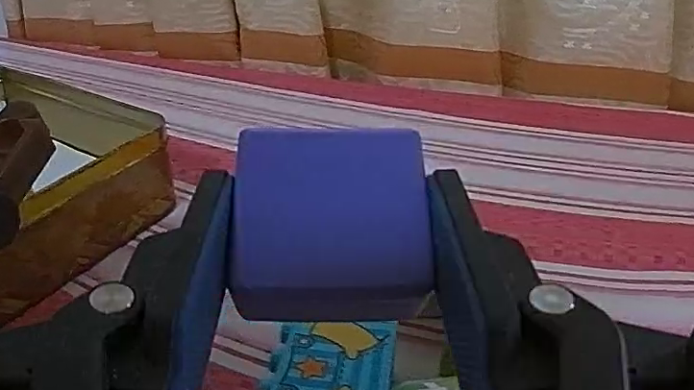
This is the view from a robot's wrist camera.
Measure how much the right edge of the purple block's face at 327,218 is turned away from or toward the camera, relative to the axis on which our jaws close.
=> 0 degrees
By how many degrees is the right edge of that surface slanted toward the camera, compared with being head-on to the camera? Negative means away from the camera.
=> 0
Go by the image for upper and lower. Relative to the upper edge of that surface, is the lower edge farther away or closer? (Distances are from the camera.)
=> Closer
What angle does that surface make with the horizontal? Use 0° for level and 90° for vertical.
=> 30 degrees
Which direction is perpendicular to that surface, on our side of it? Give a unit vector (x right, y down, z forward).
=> (0.03, -0.48, -0.88)
